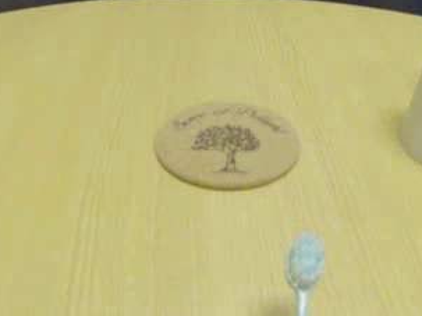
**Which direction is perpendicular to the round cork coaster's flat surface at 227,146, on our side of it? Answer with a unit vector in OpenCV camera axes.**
[0.02, -0.73, -0.68]

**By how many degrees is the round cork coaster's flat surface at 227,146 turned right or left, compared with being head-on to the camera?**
Right by 4°.

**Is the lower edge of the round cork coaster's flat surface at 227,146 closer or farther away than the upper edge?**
Closer.

